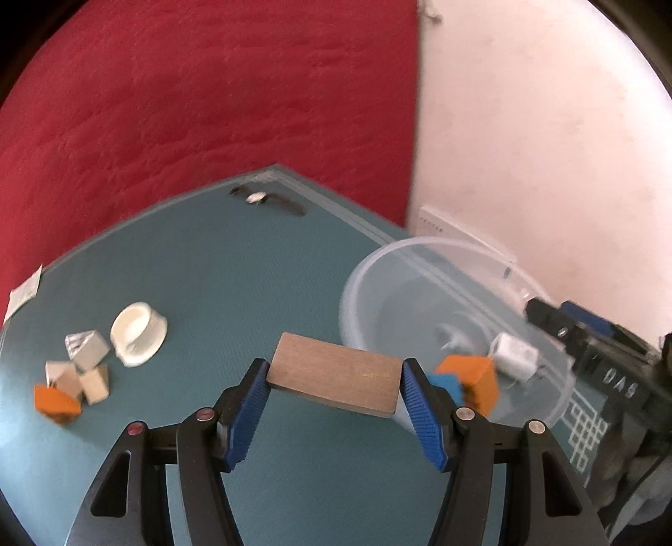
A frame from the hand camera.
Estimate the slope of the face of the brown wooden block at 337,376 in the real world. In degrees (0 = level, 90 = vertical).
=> 6°
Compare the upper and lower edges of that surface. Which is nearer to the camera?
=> lower
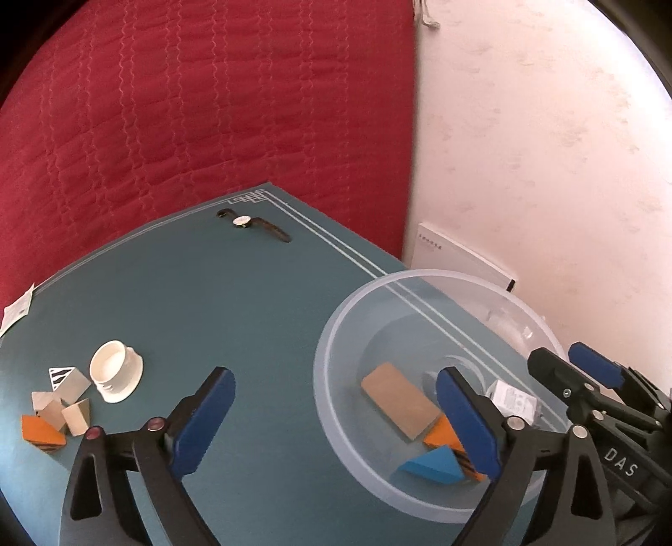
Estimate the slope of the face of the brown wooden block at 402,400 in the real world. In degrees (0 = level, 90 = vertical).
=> 2°
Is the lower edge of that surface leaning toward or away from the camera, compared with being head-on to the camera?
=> toward
